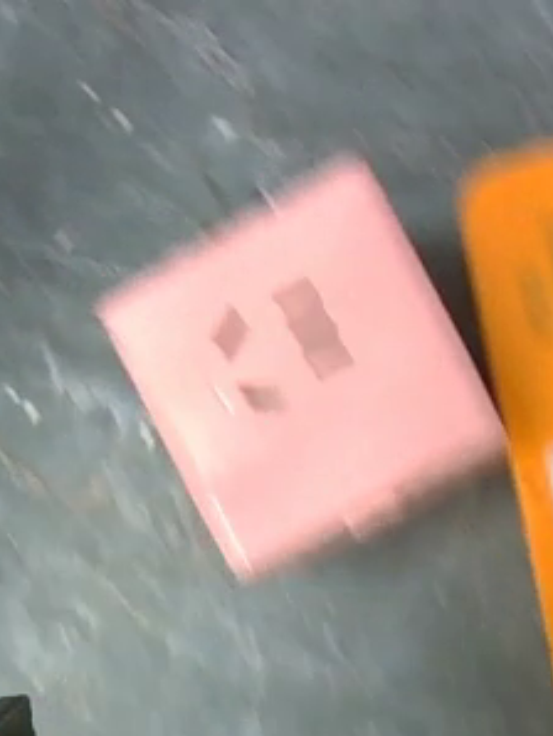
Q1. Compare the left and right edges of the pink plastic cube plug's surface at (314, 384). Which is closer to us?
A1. right

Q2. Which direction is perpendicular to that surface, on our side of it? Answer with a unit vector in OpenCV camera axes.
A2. (-0.22, -0.14, -0.97)

